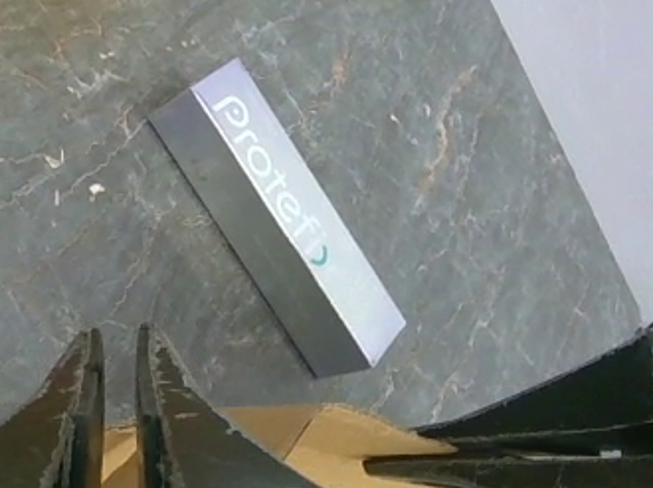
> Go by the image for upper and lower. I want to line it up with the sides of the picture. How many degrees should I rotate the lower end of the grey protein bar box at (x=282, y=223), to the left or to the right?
turn it to the left by 32 deg
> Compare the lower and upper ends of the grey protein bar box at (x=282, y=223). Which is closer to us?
the upper end
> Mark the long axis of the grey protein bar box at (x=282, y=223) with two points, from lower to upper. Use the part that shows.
(x=372, y=366) and (x=194, y=85)
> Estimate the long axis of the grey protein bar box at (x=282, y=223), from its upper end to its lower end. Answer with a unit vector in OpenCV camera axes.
x=0.50, y=0.83, z=0.23
